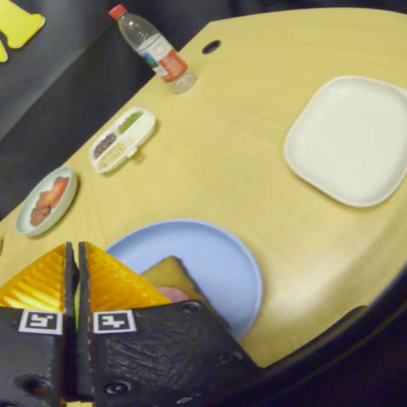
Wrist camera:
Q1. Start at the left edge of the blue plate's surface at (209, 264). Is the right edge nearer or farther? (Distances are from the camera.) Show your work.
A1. Normal (right, down, forward): x=-0.54, y=-0.36, z=-0.76
Result: Nearer

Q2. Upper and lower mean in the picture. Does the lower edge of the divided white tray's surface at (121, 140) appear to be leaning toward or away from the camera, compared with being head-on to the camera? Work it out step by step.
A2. Normal (right, down, forward): x=-0.45, y=-0.46, z=-0.76
Result: Toward the camera

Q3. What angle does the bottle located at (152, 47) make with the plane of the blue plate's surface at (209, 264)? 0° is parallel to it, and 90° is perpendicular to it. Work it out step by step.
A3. Ends: lower (187, 88); upper (113, 8)
Axis, upper to lower (right, down, forward): x=0.43, y=0.59, z=0.68
Other normal: x=-0.54, y=-0.36, z=-0.76
Result: 75 deg

